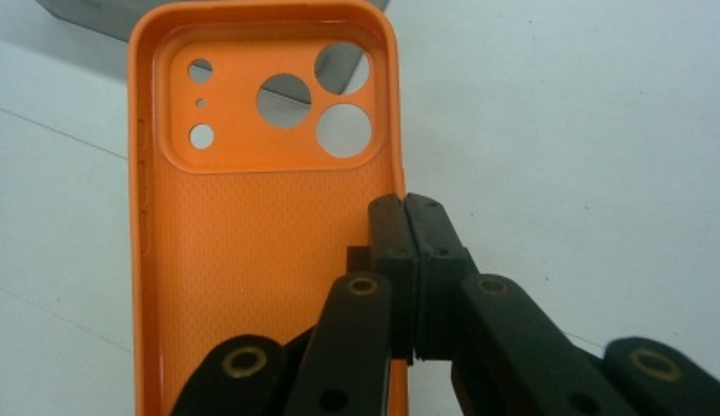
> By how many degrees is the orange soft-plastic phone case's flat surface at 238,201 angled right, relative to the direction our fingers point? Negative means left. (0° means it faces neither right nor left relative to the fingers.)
2
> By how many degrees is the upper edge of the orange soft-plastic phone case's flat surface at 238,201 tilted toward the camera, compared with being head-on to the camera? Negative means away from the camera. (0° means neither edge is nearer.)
-2
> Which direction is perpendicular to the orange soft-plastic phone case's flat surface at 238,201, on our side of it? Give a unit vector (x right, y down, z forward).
x=0.02, y=-0.01, z=-1.00
